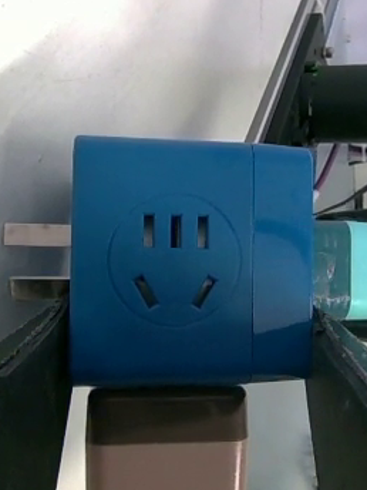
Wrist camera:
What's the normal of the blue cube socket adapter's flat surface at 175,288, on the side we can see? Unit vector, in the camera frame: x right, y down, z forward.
(0.11, -0.05, -0.99)
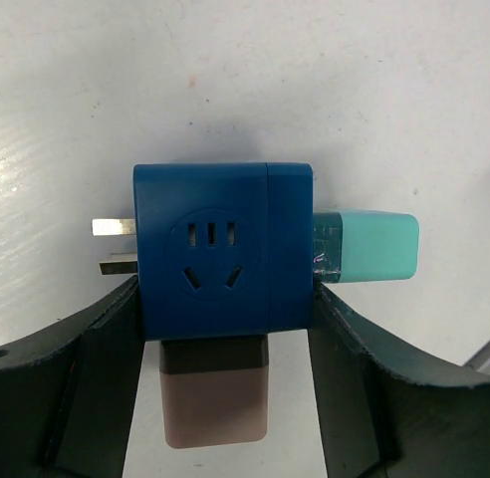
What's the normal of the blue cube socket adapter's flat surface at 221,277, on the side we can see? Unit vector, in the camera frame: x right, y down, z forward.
(0.23, 0.11, -0.97)
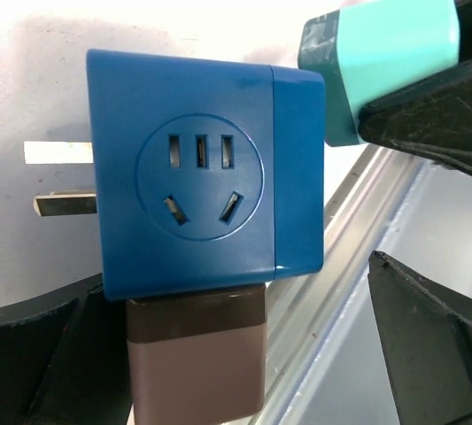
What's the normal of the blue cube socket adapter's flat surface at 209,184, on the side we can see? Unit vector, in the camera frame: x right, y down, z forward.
(0.25, 0.11, -0.96)
